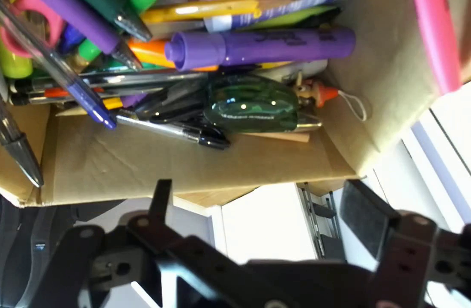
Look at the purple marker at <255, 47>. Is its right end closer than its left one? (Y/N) N
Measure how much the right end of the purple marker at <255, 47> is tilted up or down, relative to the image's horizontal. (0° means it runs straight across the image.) 4° up
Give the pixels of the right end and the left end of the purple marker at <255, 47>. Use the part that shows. <355, 41> and <165, 53>
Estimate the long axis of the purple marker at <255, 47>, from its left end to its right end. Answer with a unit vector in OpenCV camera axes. x=0.86, y=-0.18, z=0.48
